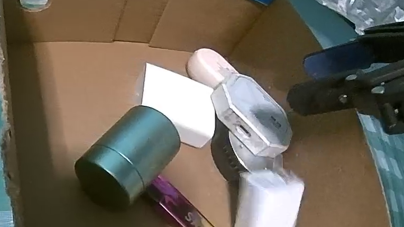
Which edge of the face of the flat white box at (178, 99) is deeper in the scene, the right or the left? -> Right
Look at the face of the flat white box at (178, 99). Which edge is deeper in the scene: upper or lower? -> Upper
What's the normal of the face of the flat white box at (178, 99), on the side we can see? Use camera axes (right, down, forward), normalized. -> (0.49, -0.52, -0.70)
